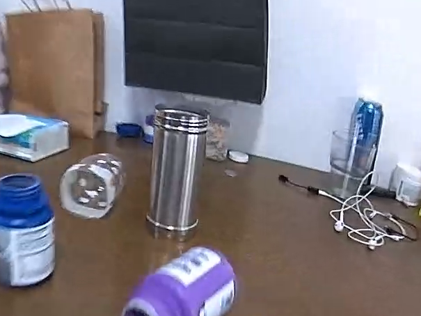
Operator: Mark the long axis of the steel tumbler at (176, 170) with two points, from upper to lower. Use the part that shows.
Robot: (181, 107) and (168, 233)
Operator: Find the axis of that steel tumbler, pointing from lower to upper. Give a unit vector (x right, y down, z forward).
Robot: [0.14, -0.94, -0.30]
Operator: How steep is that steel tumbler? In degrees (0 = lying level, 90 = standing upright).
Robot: 90°
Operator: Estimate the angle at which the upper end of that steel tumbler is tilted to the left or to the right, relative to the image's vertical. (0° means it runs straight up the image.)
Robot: To the right by 6°
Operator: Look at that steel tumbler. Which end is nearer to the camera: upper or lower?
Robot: The upper end
